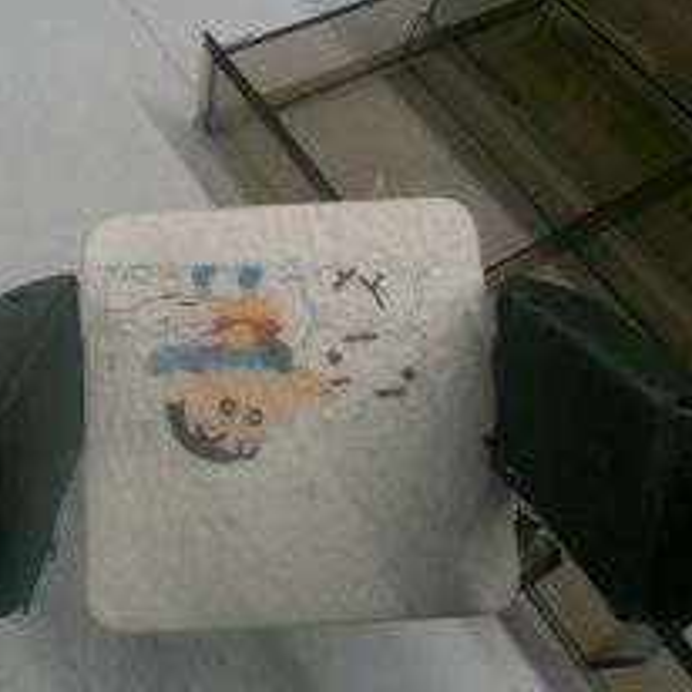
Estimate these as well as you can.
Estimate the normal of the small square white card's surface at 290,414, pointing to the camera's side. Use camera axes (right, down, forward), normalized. x=0.12, y=-0.09, z=-0.99
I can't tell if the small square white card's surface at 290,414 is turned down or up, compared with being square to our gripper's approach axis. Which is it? Up
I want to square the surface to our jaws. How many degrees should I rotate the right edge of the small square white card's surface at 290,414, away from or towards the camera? Turn it away from the camera by 3 degrees
